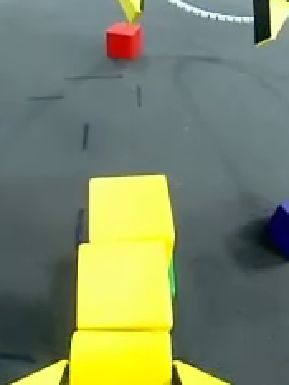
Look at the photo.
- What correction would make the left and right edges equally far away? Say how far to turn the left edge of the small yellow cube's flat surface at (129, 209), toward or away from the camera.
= turn it 1 deg away from the camera
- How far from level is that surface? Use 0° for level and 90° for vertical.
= 0 deg
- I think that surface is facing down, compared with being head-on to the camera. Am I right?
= nope
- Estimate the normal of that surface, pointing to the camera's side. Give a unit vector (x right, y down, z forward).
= [0.05, -0.62, -0.79]
